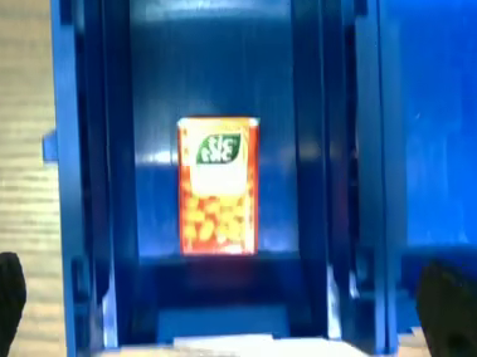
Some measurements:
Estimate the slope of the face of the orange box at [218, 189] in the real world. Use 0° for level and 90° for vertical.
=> 7 degrees
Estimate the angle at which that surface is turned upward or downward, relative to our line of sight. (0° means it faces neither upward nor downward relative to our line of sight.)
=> 14 degrees downward
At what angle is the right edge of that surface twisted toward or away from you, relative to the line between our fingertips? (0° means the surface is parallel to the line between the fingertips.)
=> 2 degrees toward me
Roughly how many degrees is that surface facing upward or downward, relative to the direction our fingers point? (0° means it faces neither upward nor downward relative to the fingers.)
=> 20 degrees upward
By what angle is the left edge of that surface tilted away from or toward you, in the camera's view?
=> 5 degrees away from me
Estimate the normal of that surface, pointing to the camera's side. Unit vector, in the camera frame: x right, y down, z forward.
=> (-0.03, 0.22, -0.98)
